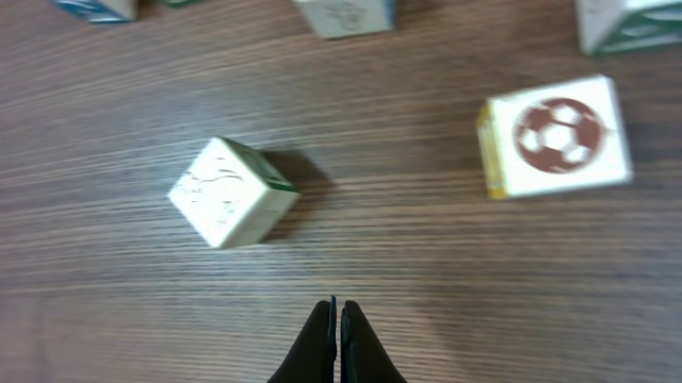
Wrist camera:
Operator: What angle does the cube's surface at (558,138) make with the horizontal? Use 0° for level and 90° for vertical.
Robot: 3°.
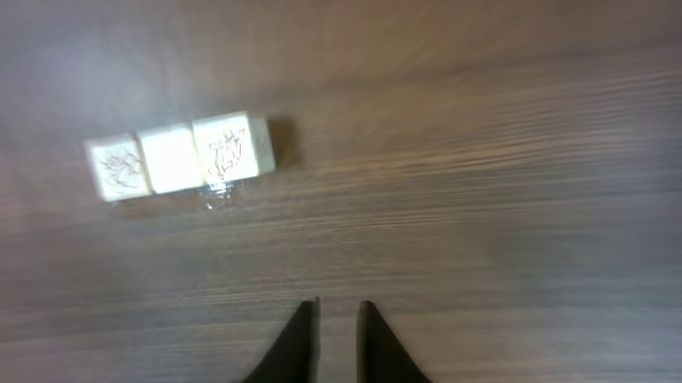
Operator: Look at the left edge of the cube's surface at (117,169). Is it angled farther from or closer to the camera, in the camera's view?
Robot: Farther from the camera.
